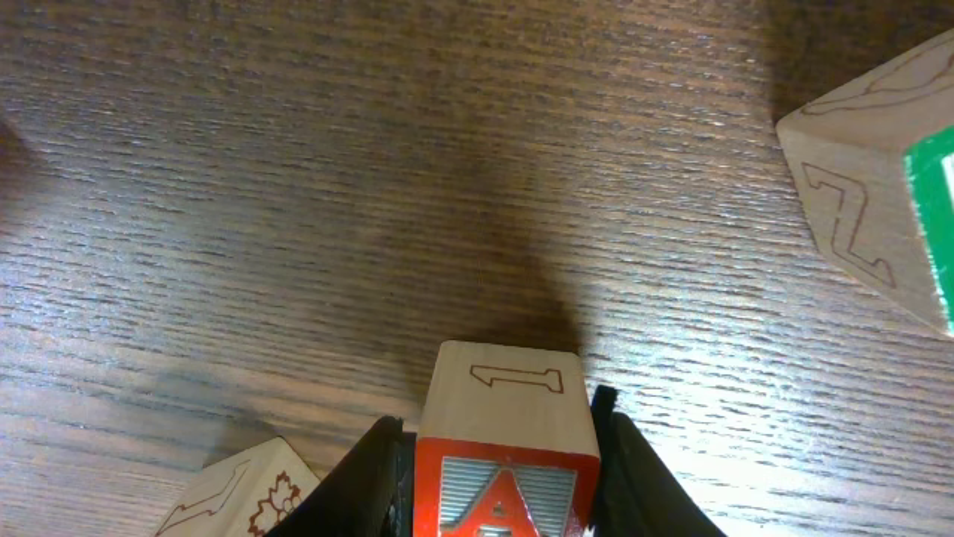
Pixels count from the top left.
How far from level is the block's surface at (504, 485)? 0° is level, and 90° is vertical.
11 degrees
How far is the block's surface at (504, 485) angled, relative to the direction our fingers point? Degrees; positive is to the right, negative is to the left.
-7
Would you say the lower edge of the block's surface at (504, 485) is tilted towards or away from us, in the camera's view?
Away
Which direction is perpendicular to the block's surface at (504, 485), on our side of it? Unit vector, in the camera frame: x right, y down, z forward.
[-0.11, 0.20, -0.97]
